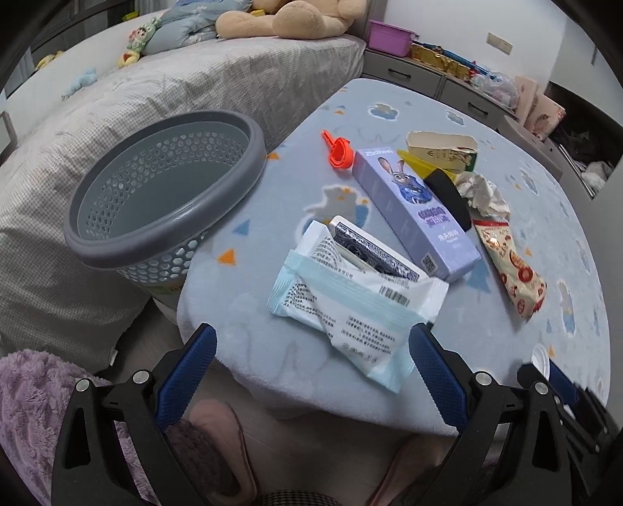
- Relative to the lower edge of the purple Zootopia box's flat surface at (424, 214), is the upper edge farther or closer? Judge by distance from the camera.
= Farther.
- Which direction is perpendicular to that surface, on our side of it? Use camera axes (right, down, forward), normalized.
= x=0.04, y=-0.54, z=-0.84
